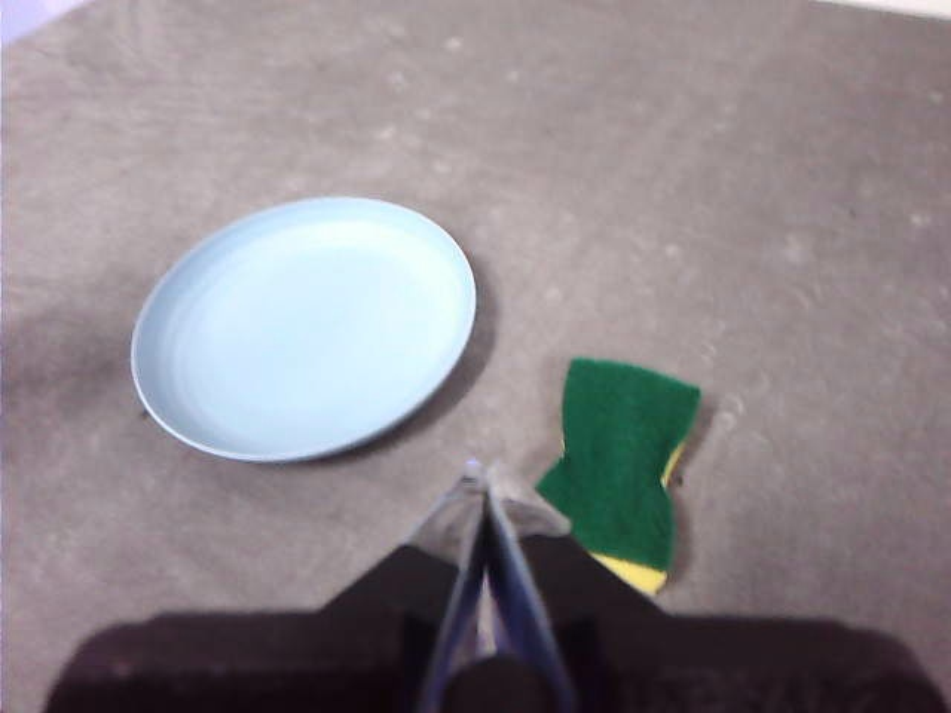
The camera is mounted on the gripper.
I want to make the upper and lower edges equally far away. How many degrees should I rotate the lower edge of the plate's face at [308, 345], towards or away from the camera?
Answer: turn it 39 degrees away from the camera
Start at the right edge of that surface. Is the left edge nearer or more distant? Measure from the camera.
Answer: more distant
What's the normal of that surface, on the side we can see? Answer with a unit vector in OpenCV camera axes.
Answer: (-0.08, -0.60, -0.80)
